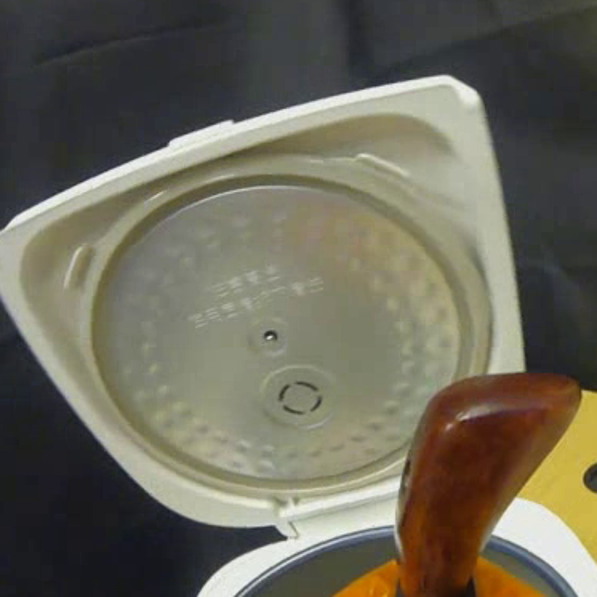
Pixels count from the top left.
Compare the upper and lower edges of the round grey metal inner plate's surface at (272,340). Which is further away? lower
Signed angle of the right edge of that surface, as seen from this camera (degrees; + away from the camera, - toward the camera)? -6
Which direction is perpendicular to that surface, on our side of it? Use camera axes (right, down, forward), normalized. x=-0.05, y=0.40, z=-0.91
